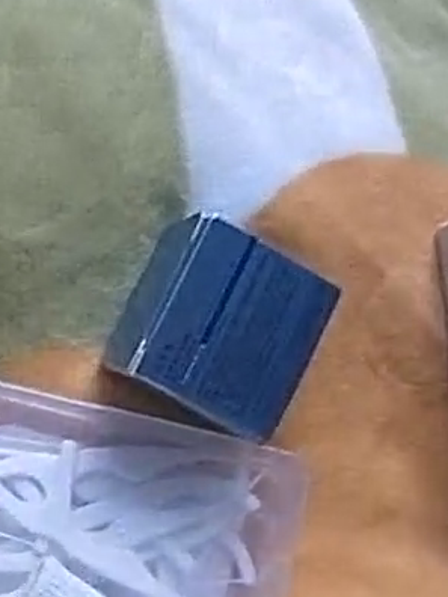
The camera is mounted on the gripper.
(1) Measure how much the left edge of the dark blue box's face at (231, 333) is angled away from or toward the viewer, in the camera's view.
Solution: 19 deg toward
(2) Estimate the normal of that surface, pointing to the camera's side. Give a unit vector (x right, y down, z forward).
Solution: (0.31, -0.03, -0.95)
